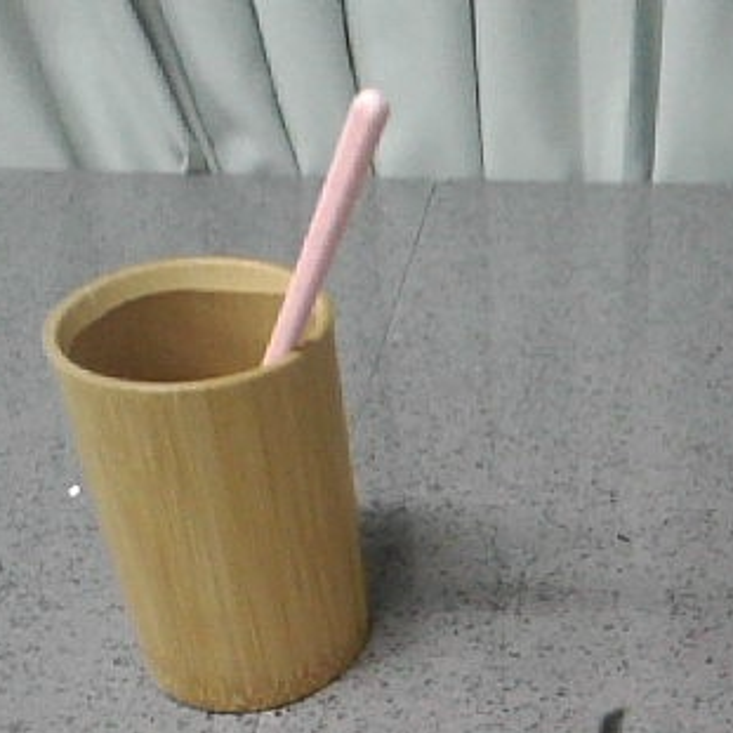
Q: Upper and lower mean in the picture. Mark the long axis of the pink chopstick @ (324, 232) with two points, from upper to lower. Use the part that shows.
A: (377, 91) and (274, 367)
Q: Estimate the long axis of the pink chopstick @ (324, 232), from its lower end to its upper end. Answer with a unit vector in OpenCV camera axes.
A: (0.32, -0.68, -0.66)
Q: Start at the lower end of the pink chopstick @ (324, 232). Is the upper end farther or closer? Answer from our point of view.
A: closer
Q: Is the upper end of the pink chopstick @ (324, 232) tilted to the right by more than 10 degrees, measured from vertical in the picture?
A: yes
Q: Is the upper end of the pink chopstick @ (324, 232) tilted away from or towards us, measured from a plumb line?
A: towards us
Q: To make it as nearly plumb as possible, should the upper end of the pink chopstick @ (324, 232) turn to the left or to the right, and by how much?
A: turn it 24 degrees to the left
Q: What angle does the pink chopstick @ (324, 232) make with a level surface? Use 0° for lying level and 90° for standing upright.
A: 62 degrees
